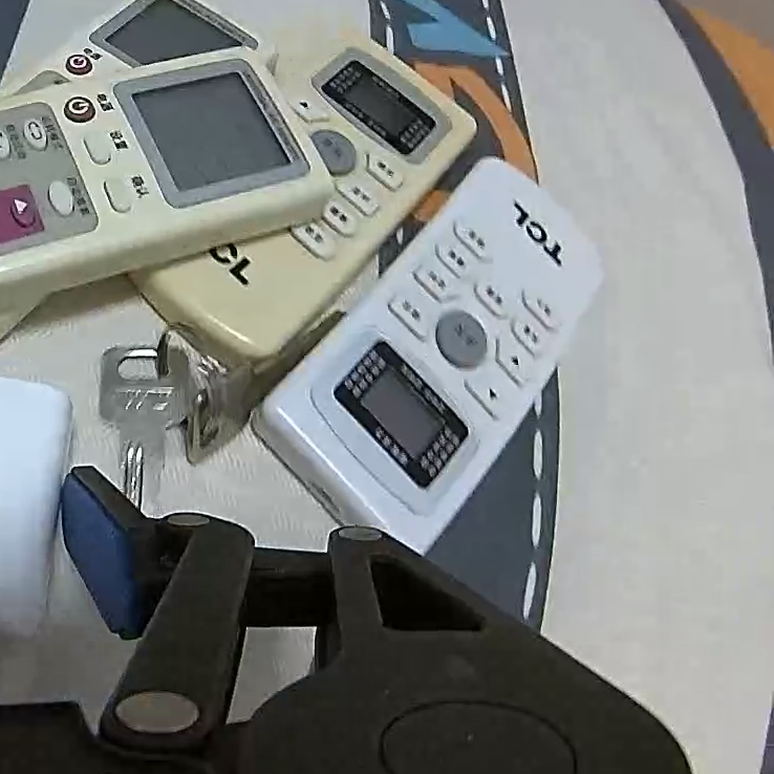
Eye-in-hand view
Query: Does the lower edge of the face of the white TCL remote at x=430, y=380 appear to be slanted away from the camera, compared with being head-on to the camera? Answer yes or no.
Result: no
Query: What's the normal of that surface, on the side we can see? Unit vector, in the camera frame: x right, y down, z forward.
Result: [0.38, -0.36, -0.85]
